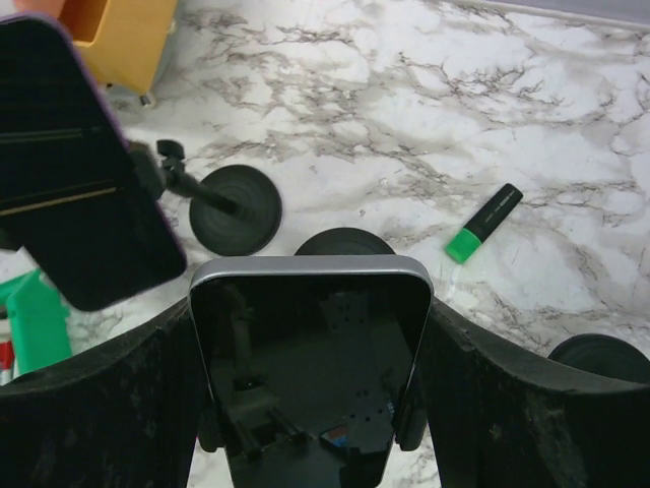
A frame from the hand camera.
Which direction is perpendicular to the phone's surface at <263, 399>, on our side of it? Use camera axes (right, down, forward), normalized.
(0.03, 0.51, -0.86)
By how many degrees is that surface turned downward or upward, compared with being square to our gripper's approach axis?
19 degrees upward.
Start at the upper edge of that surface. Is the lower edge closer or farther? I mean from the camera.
Farther.
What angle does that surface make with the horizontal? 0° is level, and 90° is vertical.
40 degrees.
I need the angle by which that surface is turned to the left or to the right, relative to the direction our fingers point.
2 degrees to the right.
